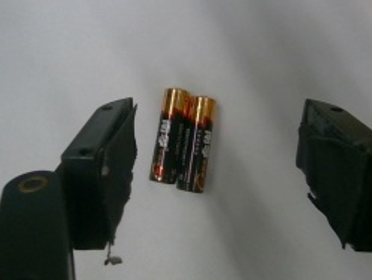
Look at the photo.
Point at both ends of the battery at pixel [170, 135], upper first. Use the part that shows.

[177, 88] and [163, 182]

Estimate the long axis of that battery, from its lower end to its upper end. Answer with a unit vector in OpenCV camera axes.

x=0.15, y=-0.99, z=0.04

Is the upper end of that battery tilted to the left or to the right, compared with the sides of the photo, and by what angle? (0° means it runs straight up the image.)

to the right by 9 deg

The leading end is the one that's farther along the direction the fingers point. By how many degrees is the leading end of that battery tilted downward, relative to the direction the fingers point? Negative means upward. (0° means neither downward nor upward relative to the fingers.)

-64

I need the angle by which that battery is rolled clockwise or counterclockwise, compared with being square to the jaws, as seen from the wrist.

clockwise by 9 deg

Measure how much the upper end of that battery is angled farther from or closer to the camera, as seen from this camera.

farther from the camera by 3 deg

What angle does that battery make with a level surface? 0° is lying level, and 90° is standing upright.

1 deg

